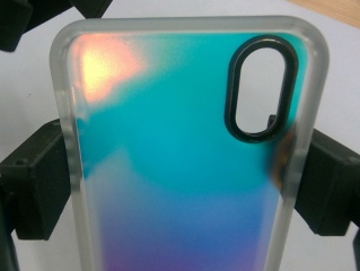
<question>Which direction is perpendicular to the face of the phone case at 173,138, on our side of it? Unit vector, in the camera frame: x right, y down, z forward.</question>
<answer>(0.03, 0.34, -0.94)</answer>
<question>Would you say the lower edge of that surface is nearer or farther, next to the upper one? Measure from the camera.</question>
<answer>farther</answer>
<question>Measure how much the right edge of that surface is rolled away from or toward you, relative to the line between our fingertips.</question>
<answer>4 degrees toward me</answer>
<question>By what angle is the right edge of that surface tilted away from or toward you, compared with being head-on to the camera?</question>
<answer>1 degree away from me</answer>
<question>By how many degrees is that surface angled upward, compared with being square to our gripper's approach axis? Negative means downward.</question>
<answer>-3</answer>
